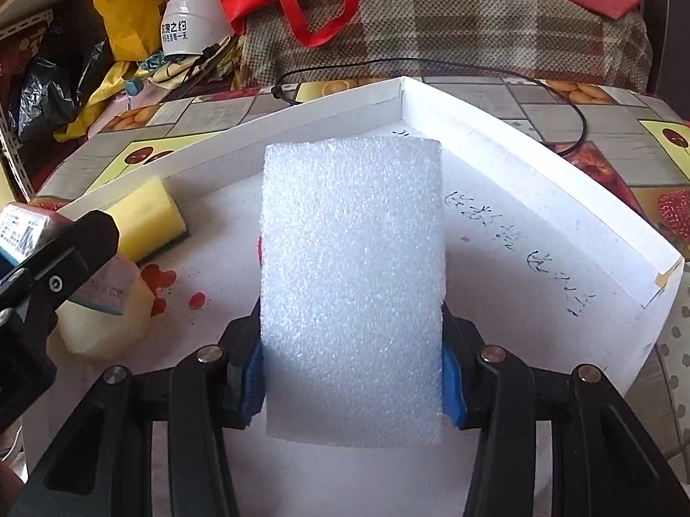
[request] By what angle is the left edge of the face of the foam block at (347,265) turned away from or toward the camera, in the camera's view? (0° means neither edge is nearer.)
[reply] 4 degrees away from the camera
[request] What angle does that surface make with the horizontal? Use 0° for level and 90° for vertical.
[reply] 33 degrees
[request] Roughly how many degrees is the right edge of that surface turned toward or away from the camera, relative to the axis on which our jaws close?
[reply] 3 degrees toward the camera
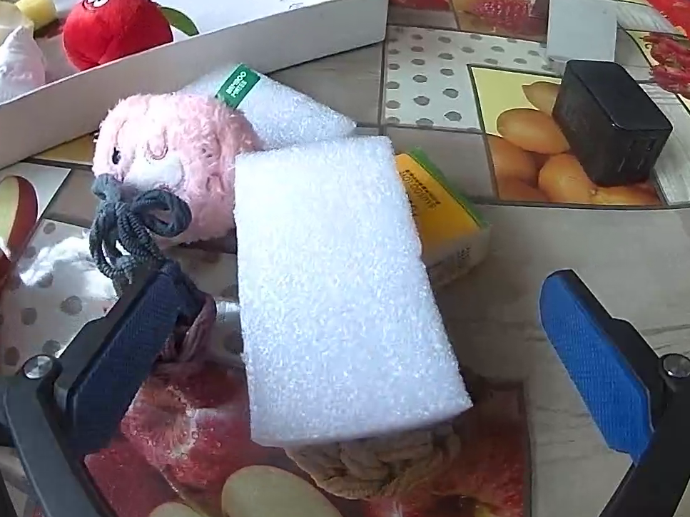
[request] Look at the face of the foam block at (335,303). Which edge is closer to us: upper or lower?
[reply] the lower edge
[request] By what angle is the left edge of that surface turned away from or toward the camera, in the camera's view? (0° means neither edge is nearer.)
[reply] 4 degrees away from the camera
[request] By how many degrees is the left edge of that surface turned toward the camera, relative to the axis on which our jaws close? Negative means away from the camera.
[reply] -1
